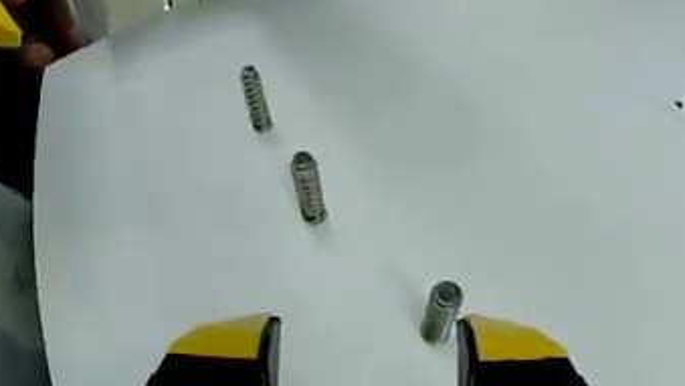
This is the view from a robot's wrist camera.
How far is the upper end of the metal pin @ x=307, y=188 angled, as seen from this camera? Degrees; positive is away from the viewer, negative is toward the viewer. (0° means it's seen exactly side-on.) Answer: -49
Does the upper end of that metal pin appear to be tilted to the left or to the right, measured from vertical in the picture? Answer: left
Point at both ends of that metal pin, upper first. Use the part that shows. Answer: x=299, y=152 and x=316, y=223
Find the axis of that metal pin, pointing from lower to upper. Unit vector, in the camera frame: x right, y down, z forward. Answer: (-0.09, -0.63, -0.77)
